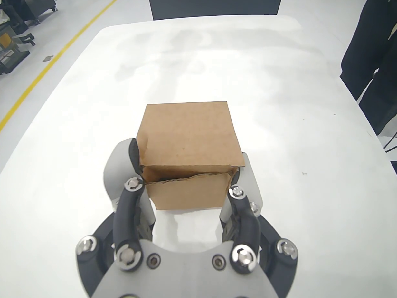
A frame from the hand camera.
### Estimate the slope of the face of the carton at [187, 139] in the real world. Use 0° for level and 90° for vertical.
10°

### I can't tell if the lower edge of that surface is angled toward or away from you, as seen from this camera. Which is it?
toward me

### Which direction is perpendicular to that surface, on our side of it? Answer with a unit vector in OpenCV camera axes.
x=0.00, y=-0.66, z=-0.75

